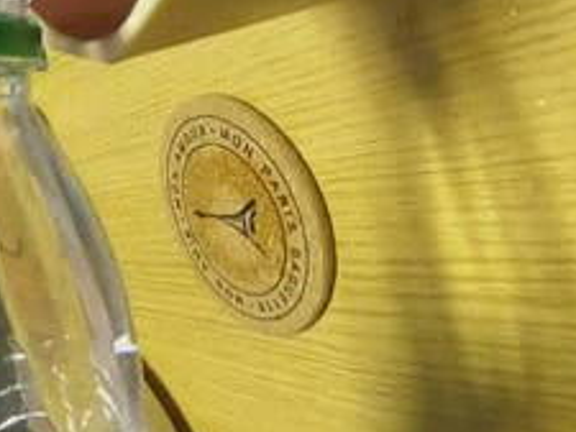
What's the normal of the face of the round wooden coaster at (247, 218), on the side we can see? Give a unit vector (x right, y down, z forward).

(-0.74, 0.28, -0.61)

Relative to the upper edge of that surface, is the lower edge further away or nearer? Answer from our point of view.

Further away.

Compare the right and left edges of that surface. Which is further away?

The left edge.

